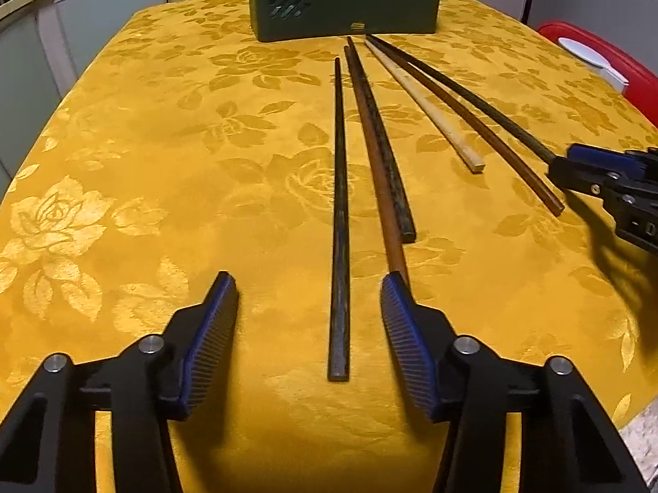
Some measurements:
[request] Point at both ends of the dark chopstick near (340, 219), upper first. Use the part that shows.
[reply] (337, 57) and (338, 381)
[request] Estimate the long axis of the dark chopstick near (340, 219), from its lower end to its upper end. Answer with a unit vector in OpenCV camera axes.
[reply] (0.02, -0.81, 0.58)
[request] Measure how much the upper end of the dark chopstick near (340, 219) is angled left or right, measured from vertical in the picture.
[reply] 0°
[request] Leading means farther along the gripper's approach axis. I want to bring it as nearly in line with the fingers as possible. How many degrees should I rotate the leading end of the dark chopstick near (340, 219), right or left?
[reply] turn it 5° left
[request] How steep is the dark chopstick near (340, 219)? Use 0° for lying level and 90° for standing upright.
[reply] 0°
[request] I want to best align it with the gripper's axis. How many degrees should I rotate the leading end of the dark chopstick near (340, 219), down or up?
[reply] turn it 31° down
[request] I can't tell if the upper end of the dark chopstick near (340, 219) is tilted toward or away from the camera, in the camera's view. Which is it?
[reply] away
